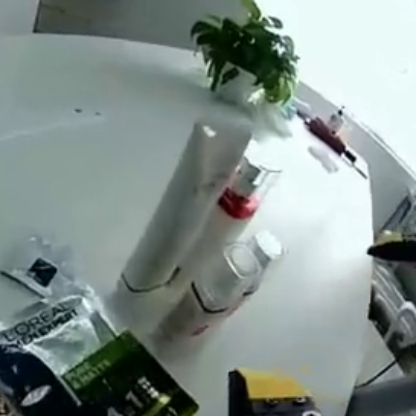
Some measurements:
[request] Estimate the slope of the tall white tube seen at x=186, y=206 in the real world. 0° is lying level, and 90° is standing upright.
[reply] 87 degrees
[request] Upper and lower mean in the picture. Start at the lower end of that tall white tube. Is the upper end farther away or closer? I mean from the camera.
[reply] Closer
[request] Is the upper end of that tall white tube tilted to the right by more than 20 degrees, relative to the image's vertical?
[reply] Yes
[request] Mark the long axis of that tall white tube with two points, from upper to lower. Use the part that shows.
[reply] x=232, y=117 and x=135, y=293
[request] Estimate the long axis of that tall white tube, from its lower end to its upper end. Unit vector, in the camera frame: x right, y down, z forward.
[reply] [0.46, -0.75, -0.46]
